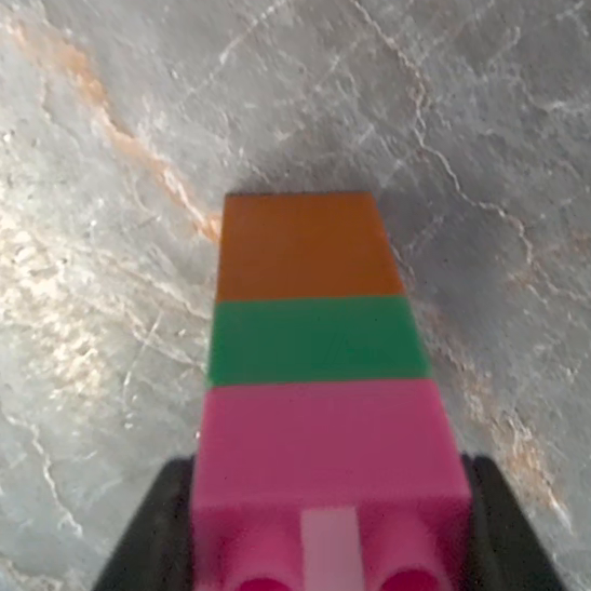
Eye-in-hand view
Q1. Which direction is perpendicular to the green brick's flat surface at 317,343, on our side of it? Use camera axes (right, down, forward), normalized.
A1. (-0.02, -0.87, -0.49)

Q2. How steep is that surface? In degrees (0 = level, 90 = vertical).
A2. 88 deg

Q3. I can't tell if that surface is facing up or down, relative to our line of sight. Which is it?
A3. up

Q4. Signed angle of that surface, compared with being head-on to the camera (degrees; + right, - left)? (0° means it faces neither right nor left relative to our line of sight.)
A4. -1

